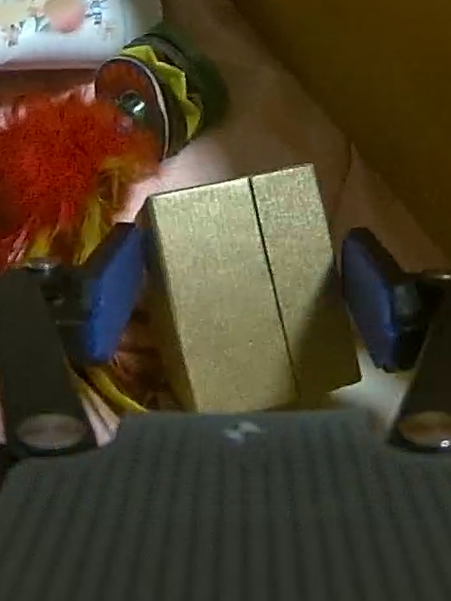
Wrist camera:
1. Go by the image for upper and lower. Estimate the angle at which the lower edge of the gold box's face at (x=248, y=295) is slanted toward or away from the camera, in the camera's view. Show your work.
Normal (right, down, forward): (0.14, 0.00, -0.99)
Result: 0 deg
